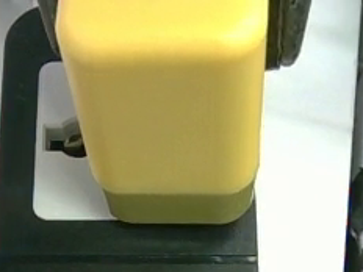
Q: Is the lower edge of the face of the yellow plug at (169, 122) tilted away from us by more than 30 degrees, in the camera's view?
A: yes
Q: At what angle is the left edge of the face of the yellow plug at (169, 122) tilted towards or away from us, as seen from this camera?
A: 2 degrees away from us
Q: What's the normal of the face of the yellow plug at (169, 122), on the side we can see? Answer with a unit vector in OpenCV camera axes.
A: (-0.01, 0.80, -0.60)
